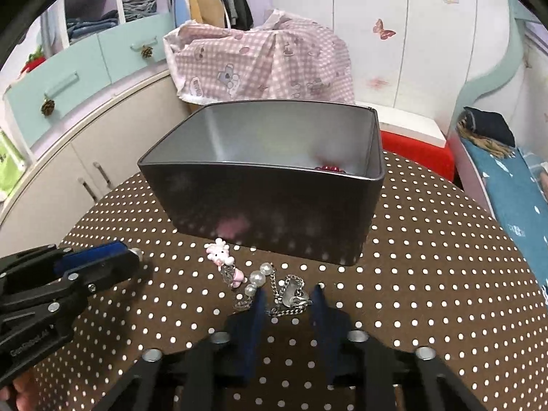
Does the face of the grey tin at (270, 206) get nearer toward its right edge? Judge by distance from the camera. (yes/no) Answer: Yes
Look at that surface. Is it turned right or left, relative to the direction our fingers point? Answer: Left
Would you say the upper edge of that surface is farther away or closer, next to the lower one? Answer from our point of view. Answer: Closer
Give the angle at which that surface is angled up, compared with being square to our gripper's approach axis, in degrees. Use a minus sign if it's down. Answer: -40
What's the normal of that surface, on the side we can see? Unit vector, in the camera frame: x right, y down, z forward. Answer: x=-0.30, y=0.69, z=-0.66
